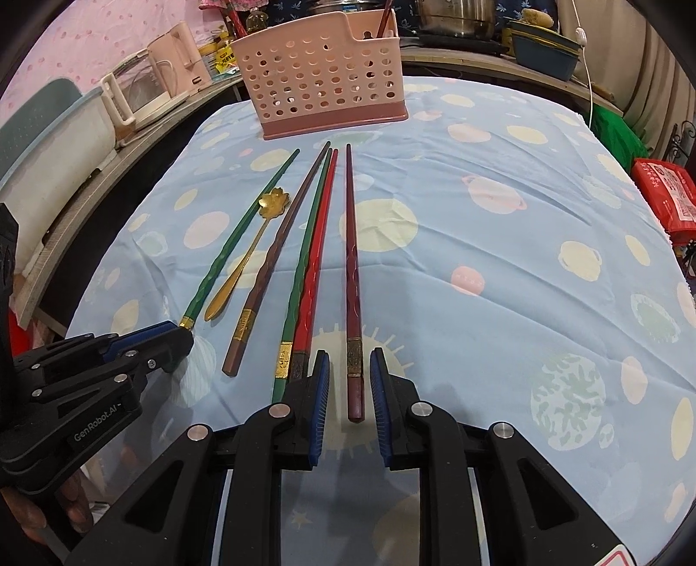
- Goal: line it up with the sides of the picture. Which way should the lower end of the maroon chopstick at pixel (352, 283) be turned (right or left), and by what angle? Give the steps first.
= Ends: lower (356, 423); upper (348, 144)
Result: Turn it 2° left.
